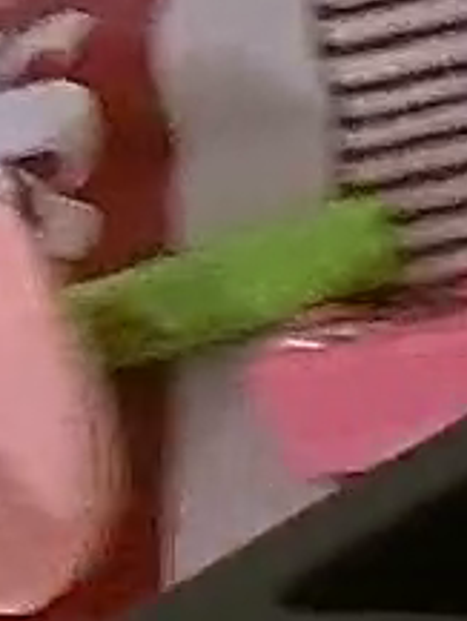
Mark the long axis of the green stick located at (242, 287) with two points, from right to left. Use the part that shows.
(408, 229) and (78, 344)
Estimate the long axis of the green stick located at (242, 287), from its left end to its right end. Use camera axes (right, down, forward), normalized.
(0.91, -0.32, -0.26)
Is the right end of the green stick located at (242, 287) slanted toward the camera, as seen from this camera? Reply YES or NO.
YES
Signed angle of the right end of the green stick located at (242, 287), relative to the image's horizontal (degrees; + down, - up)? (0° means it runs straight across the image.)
-19
